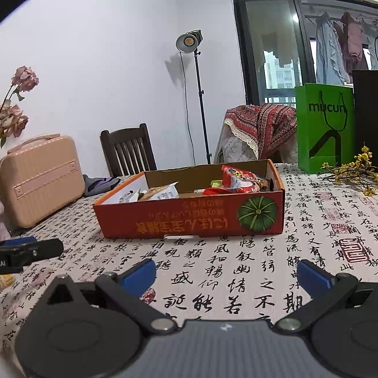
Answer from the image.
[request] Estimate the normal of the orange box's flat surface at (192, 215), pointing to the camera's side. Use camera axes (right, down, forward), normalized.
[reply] [-0.24, 0.39, -0.89]
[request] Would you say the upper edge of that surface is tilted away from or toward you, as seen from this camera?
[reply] Toward
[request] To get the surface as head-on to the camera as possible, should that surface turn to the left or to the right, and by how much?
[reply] Turn it right by 14°
